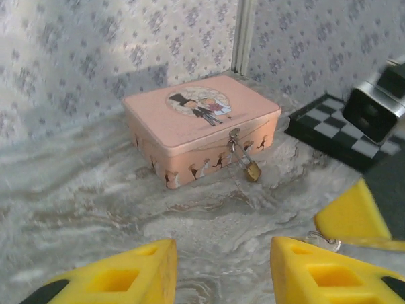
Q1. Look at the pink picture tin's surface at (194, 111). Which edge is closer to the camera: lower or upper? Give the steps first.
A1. Normal (right, down, forward): x=0.05, y=-0.77, z=-0.63
Result: lower

